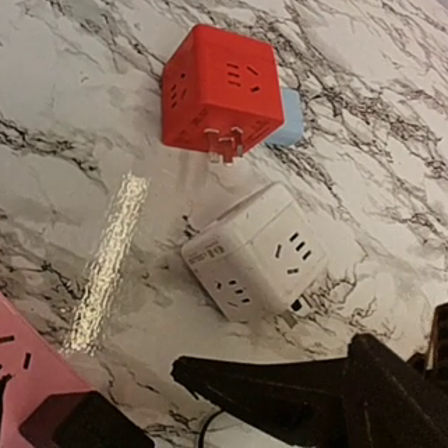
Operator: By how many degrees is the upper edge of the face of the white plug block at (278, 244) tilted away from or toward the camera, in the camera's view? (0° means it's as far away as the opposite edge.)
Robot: away by 16 deg
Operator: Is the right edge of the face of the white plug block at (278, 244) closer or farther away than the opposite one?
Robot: farther away
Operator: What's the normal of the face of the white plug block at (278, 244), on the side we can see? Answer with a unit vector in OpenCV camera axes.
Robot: x=0.49, y=-0.26, z=-0.83
